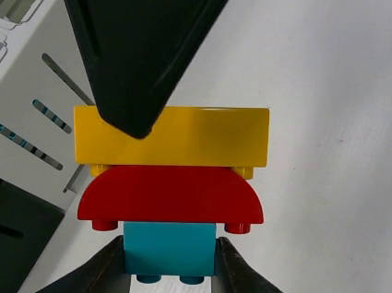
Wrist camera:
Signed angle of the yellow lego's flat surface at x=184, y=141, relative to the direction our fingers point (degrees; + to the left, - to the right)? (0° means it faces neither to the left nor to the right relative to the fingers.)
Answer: 1
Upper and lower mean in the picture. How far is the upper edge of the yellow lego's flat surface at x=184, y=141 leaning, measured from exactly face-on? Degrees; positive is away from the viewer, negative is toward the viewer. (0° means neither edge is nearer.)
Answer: 3
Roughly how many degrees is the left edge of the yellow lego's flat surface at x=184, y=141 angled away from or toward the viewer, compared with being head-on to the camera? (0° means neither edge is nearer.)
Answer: 0 deg.
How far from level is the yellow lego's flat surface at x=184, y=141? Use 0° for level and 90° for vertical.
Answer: 30 deg.
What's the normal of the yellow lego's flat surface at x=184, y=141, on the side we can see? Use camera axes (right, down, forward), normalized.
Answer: (0.03, -0.04, -1.00)
